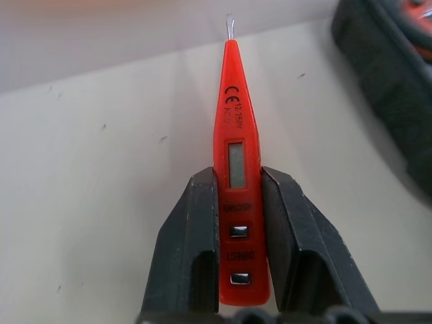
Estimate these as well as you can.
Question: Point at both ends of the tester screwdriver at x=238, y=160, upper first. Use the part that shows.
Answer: x=229, y=14 and x=247, y=305

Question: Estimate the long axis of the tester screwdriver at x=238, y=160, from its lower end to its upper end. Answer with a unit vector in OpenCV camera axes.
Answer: (-0.02, -0.91, 0.41)

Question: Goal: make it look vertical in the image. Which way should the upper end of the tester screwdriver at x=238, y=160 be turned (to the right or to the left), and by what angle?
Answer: turn it right by 4°

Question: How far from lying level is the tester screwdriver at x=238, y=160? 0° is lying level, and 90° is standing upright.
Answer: 1°

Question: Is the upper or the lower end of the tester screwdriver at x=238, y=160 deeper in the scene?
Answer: upper

